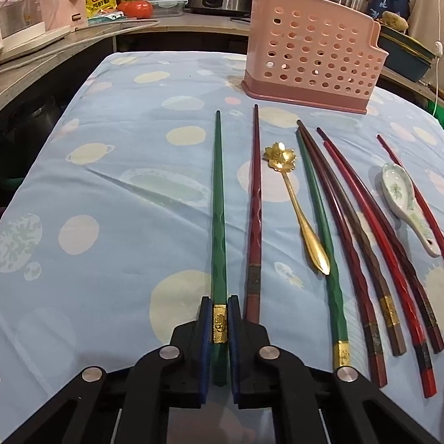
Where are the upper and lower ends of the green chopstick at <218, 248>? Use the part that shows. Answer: <217, 110> and <220, 386>
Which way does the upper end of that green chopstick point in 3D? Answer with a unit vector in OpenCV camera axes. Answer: x=-0.02, y=-0.78, z=0.62
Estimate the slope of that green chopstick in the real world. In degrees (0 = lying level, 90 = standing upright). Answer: 1 deg.
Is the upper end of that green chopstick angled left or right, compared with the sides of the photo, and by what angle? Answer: 1 deg left.
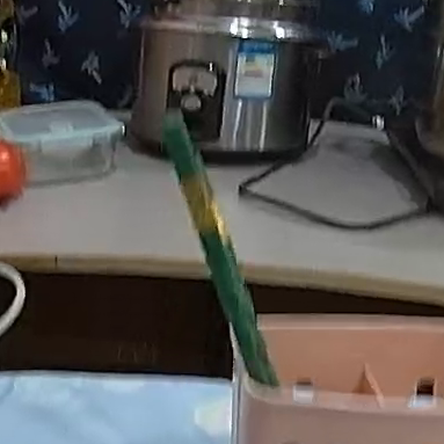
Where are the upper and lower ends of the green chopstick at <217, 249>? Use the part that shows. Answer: <168, 111> and <266, 388>
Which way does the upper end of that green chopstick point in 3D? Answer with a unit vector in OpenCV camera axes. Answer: x=-0.31, y=-0.91, z=-0.26
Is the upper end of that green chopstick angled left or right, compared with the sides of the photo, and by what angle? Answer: 19 deg left.
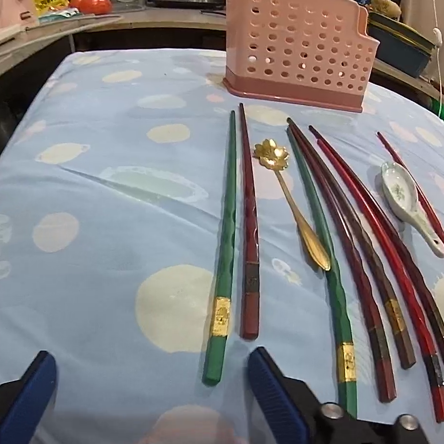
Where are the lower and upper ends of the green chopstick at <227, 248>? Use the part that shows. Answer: <211, 386> and <231, 110>
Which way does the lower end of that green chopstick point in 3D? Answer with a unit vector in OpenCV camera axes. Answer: x=-0.06, y=0.71, z=-0.70
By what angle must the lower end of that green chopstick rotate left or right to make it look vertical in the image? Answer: Turn it 4 deg right.
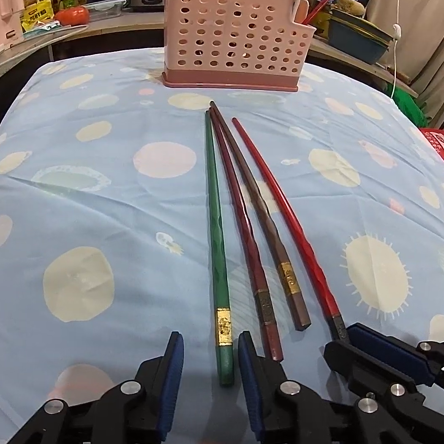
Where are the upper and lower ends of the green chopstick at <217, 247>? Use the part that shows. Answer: <206, 110> and <227, 386>
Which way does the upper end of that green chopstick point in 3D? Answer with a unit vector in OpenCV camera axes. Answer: x=-0.07, y=-0.78, z=0.62
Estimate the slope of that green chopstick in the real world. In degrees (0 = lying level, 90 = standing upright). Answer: 1 deg.
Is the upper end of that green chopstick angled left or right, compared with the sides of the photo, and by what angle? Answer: 4 deg left.
